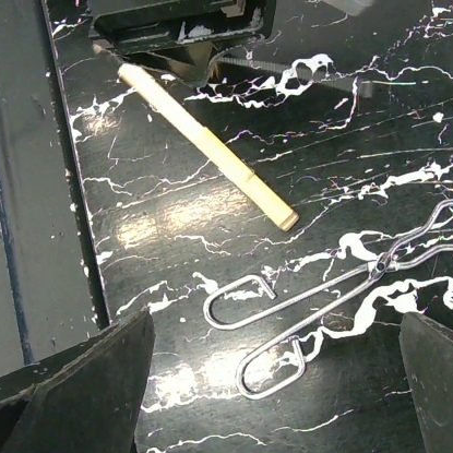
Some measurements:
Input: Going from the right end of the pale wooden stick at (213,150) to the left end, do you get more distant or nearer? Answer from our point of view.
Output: more distant
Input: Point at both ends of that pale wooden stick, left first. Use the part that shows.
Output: (122,64) and (293,225)
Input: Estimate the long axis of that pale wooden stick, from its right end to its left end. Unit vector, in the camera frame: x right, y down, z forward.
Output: (-0.64, -0.65, 0.41)
